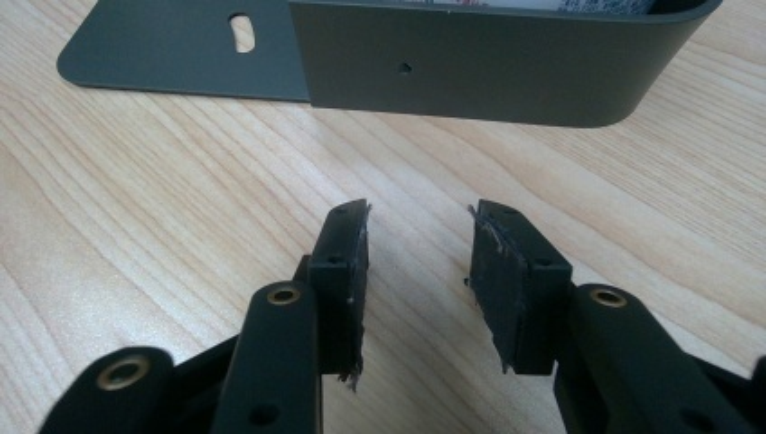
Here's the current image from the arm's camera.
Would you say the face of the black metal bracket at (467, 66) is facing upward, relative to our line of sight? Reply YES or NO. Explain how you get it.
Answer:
Normal (right, down, forward): x=-0.09, y=0.88, z=-0.47
Result: NO
